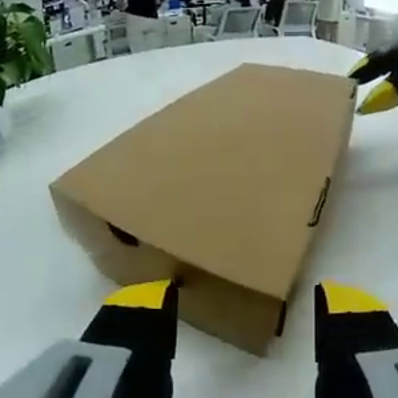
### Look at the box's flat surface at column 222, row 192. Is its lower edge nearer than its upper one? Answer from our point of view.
Yes.

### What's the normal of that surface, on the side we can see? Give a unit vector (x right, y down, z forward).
(-0.10, -0.74, -0.67)

